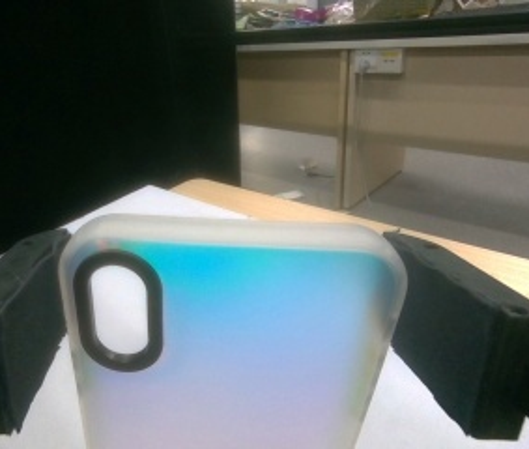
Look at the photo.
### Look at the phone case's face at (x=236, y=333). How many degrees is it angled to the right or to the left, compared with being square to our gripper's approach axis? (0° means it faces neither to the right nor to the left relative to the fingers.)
2 deg to the left

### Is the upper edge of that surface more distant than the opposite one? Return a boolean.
false

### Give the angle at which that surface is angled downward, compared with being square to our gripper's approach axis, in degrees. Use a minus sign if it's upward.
4

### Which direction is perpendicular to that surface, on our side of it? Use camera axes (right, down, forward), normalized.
[0.14, 0.37, -0.92]

